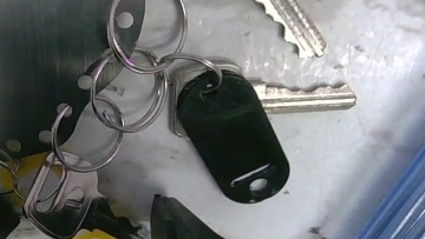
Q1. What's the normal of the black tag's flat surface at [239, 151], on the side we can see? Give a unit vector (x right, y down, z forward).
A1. (0.21, 0.46, -0.87)

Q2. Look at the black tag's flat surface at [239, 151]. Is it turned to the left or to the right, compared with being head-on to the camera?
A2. To the right

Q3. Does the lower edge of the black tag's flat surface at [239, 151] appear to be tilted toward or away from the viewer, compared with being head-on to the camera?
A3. Away from the viewer

